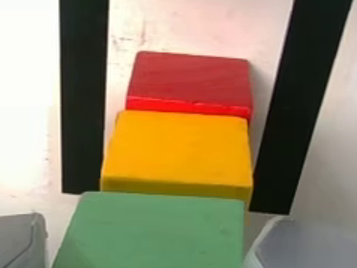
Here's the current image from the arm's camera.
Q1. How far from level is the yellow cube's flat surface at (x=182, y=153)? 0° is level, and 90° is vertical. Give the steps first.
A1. Normal (right, down, forward): [0.08, -0.89, -0.45]
Up: [-0.04, 0.46, -0.89]
Result: 89°

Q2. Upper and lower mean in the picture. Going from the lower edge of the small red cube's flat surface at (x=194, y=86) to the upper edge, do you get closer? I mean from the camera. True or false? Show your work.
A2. Normal (right, down, forward): [0.12, -0.87, -0.47]
Result: false

